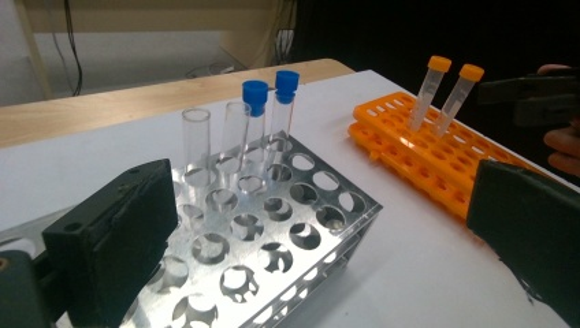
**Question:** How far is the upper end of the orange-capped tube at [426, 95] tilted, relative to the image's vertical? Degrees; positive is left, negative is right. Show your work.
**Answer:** Ends: upper [442, 57]; lower [411, 130]
Result: -23

